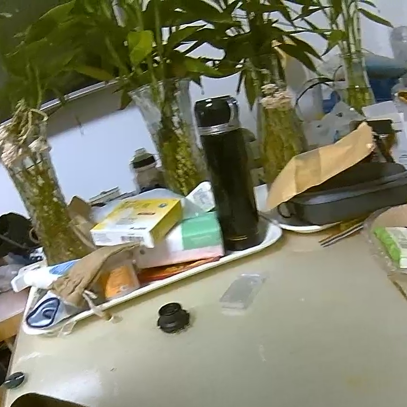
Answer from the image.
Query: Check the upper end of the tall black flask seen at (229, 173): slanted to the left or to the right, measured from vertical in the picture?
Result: to the left
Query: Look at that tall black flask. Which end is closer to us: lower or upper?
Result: the upper end
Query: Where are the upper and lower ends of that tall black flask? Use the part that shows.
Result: (213, 97) and (243, 250)
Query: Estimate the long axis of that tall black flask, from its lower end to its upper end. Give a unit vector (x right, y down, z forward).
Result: (-0.20, -0.94, -0.27)
